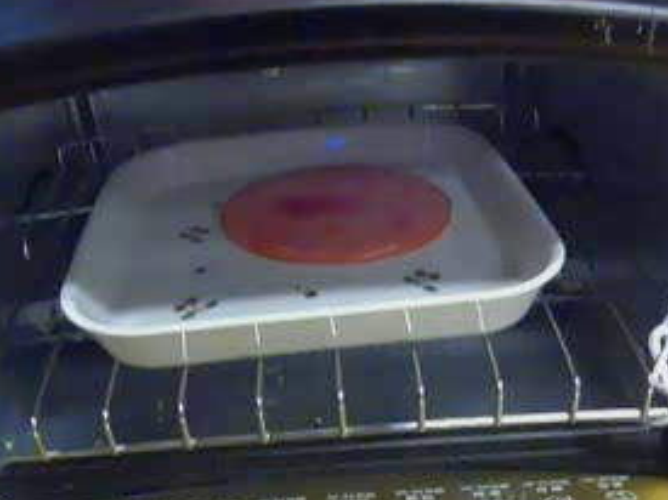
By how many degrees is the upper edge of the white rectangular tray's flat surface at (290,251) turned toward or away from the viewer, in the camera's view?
56 deg away
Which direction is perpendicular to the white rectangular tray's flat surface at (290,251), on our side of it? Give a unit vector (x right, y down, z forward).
(-0.07, -0.82, -0.57)
